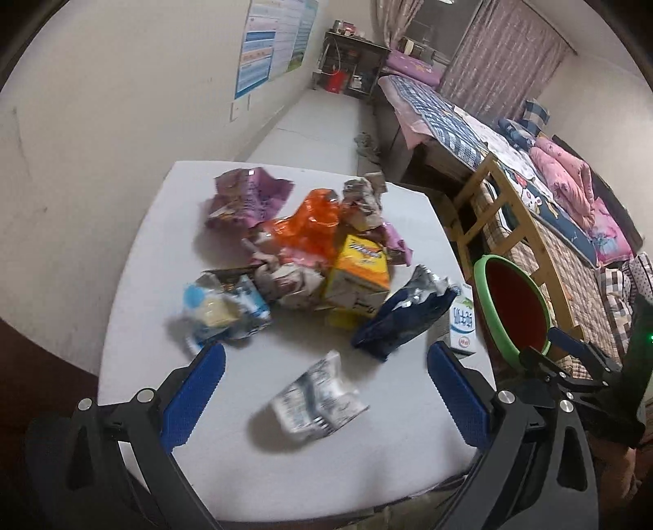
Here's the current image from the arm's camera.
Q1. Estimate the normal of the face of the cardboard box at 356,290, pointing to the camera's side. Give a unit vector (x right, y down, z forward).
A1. x=-0.14, y=0.38, z=-0.91

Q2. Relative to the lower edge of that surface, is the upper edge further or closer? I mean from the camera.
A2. closer

